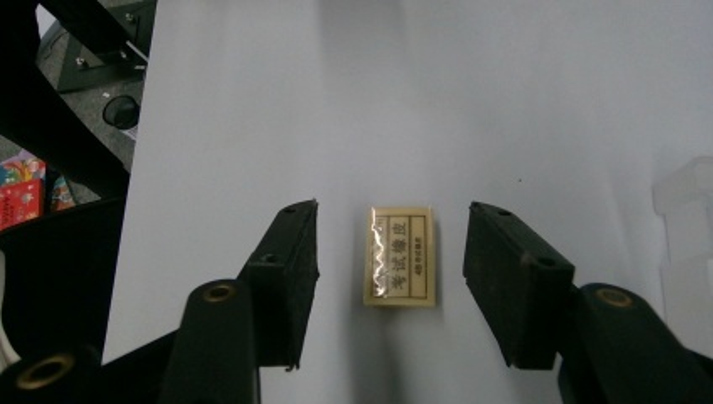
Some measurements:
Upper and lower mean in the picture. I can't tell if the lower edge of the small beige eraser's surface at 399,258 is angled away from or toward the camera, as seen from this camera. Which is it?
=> Toward the camera
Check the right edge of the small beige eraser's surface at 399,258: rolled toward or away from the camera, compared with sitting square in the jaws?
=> Toward the camera
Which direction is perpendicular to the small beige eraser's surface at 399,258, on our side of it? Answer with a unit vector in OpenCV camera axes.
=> (-0.15, -0.32, -0.94)
